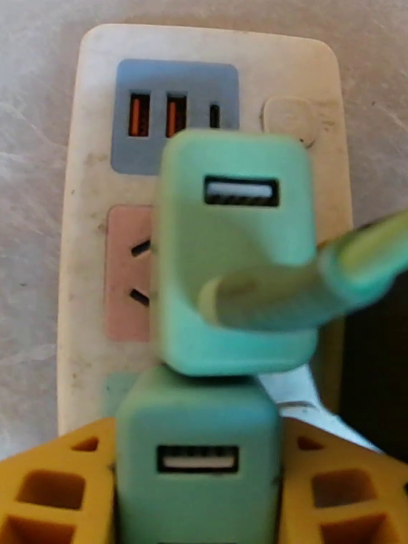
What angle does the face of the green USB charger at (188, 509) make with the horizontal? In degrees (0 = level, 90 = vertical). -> 4 deg
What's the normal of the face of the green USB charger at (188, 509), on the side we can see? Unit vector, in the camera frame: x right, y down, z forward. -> [0.02, -0.10, -0.99]
